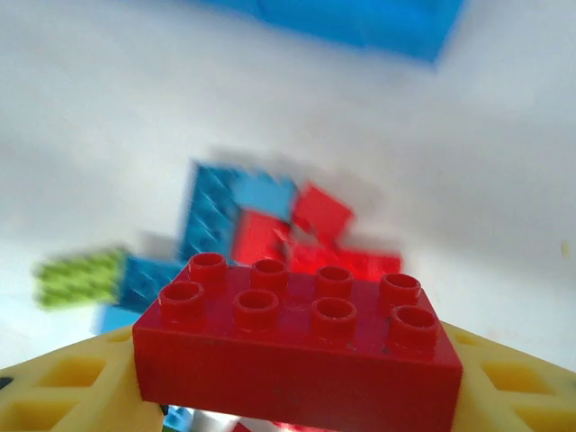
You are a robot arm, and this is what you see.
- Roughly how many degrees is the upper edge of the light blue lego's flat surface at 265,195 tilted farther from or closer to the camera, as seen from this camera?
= 12° farther.
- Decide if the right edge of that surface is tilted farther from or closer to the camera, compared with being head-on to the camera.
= Closer.
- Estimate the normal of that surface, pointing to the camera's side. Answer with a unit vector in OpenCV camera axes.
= (-0.14, -0.15, -0.98)
